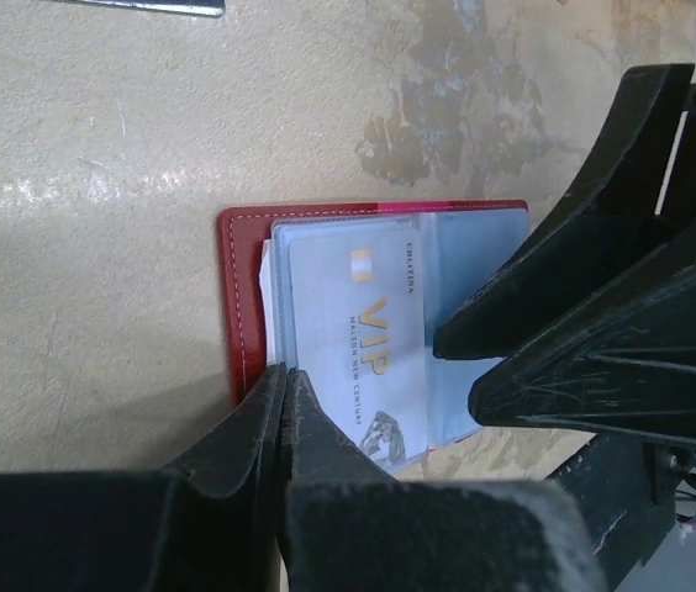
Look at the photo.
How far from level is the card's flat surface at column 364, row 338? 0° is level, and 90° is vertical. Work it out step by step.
Normal (right, down, forward): x=0.62, y=0.05, z=-0.78
Up: x=0.64, y=0.06, z=-0.77
Result: 1°
